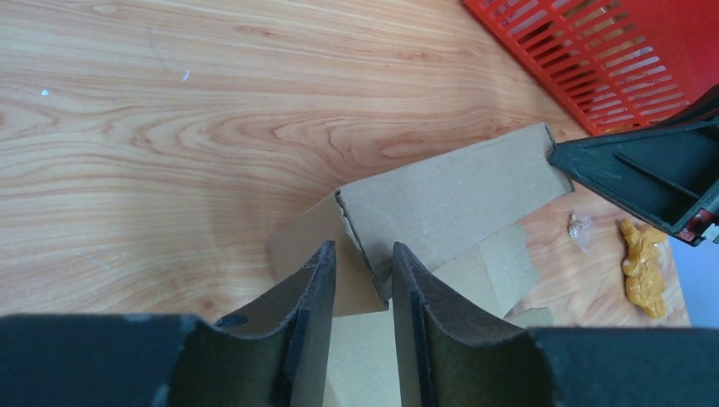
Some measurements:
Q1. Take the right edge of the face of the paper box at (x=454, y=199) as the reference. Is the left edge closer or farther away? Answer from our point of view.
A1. closer

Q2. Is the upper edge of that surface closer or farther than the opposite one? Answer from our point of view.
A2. farther

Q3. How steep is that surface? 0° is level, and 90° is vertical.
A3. 8°

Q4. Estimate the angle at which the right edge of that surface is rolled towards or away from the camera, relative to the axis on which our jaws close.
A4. 30° away from the camera

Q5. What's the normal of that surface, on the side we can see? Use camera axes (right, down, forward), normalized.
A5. (0.50, -0.30, -0.81)

